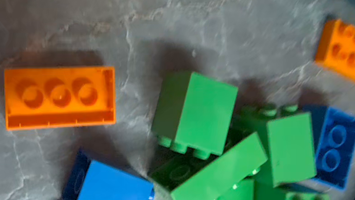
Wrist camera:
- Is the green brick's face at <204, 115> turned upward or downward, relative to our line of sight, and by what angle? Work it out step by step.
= Normal (right, down, forward): [0.47, 0.05, -0.88]
Result: 6° down
